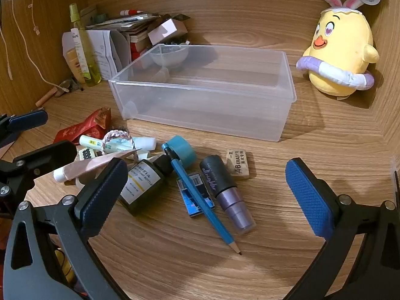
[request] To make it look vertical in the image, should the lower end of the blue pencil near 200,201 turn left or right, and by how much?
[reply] Turn it left by 35 degrees.
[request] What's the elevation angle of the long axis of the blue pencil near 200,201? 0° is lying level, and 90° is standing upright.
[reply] 14 degrees.
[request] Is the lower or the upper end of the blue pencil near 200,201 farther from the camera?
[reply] The upper end.
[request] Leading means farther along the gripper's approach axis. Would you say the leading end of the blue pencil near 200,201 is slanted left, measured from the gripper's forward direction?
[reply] Yes.
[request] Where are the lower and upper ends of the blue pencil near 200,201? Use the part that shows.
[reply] 240,254 and 164,143
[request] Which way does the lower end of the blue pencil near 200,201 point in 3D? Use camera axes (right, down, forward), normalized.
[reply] (0.54, 0.75, -0.39)
